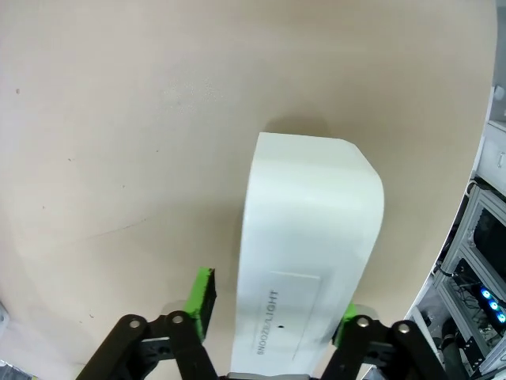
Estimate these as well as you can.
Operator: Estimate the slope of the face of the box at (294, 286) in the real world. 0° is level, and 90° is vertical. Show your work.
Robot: Normal (right, down, forward): (-0.08, 0.41, -0.91)
Up: (-0.02, 0.45, -0.89)
Result: 4°
